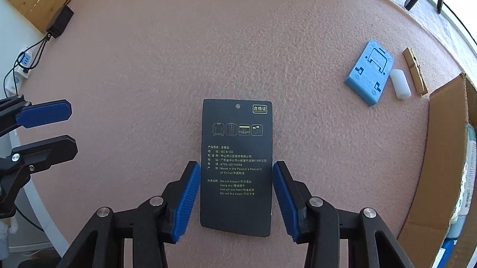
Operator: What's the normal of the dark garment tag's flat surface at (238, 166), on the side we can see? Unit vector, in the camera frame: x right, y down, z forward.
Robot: [-0.02, -0.19, -0.98]
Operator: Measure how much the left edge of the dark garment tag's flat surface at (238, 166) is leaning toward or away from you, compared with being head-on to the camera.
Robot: away from me by 1°
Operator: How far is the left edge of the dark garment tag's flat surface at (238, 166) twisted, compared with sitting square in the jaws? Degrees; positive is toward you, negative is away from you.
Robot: -2
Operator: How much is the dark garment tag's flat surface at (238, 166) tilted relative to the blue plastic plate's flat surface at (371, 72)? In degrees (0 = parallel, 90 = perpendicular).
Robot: 4°
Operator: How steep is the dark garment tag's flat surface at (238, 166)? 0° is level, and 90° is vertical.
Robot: 3°
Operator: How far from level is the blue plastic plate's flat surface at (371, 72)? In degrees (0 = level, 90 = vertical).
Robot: 2°
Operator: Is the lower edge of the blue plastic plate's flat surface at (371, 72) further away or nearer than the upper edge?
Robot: nearer
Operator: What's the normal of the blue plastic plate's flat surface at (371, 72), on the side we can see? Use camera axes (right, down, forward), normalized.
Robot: [-0.08, -0.21, -0.97]
